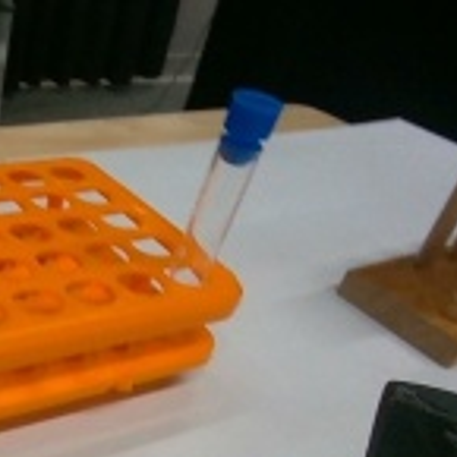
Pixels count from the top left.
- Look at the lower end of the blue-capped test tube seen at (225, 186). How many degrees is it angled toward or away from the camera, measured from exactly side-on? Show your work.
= Ends: lower (195, 274); upper (259, 91)
Axis, upper to lower (right, down, forward): x=-0.27, y=0.85, z=0.46
Result: 25 degrees away from the camera
